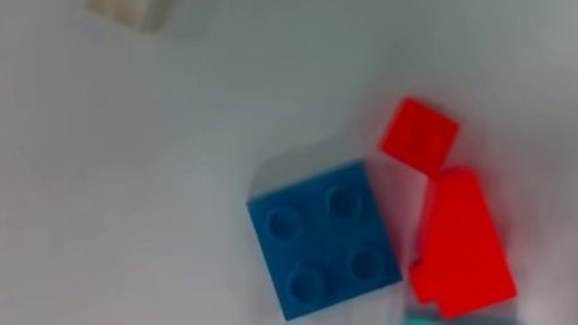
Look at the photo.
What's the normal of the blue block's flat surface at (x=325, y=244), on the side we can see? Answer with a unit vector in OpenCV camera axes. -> (-0.02, 0.06, -1.00)
